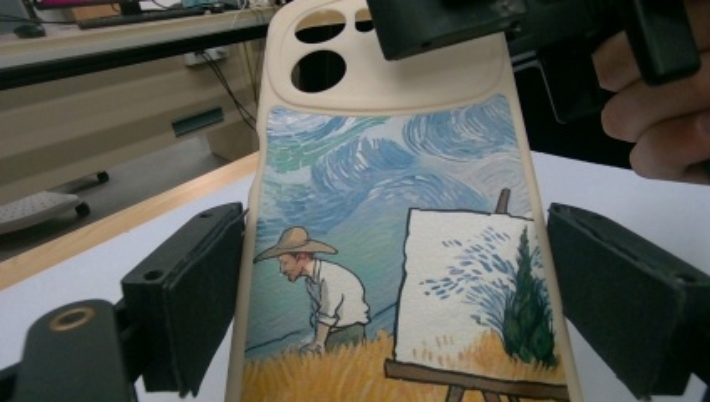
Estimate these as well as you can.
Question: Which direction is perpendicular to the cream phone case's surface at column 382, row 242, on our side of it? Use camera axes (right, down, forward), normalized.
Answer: [-0.04, -0.40, -0.92]

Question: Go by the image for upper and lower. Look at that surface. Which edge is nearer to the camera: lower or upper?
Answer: Lower

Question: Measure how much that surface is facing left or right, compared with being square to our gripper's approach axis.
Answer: 3° left

